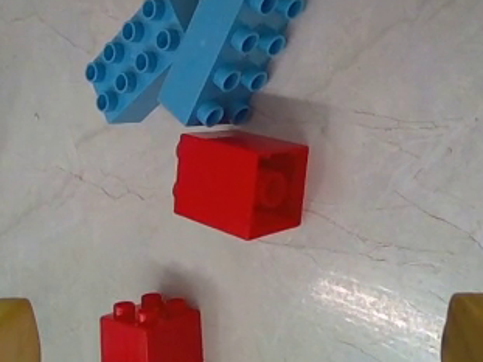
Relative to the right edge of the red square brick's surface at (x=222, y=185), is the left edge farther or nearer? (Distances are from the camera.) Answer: farther
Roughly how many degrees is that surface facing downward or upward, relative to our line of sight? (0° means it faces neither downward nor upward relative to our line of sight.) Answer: down by 9°
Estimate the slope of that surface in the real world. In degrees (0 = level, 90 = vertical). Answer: 0°
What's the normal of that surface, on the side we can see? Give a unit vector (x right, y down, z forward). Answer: (-0.64, 0.11, -0.76)
